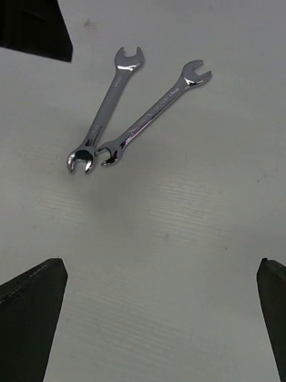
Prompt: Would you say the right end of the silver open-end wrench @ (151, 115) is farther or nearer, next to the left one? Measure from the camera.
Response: farther

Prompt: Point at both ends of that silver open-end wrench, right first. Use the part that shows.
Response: (204, 64) and (100, 163)

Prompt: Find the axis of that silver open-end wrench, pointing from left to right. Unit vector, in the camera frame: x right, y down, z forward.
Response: [0.70, -0.70, 0.14]

